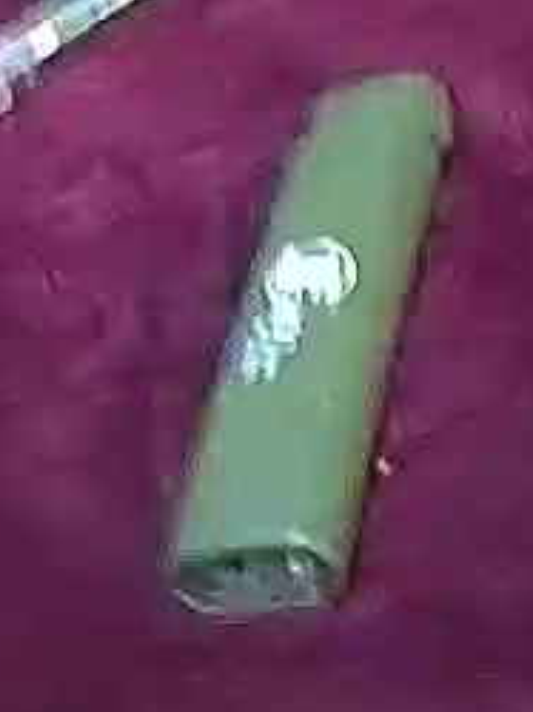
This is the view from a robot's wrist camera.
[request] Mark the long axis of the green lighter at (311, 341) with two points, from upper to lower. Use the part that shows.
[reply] (396, 65) and (245, 622)
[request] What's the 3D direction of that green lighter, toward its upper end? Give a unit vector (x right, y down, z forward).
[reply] (0.19, -0.71, 0.68)
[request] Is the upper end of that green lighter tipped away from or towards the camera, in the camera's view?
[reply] Away from the camera.
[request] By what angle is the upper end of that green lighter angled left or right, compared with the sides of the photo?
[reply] Right by 15 deg.
